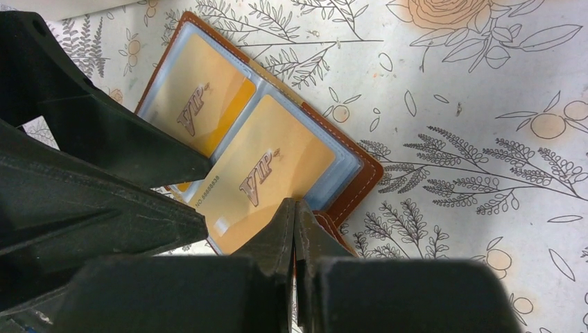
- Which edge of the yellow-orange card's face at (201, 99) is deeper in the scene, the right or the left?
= Left.
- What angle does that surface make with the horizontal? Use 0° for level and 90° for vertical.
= 1 degree.
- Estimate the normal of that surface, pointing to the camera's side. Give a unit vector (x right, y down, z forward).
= x=-0.42, y=-0.04, z=-0.91
